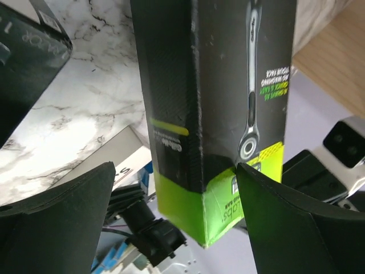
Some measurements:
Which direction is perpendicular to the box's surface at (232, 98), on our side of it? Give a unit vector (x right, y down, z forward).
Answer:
(0.61, 0.23, -0.76)
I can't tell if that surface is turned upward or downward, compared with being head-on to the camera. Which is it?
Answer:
downward
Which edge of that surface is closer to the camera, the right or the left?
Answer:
the left edge
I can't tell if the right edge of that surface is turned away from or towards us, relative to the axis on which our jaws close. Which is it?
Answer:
away from us
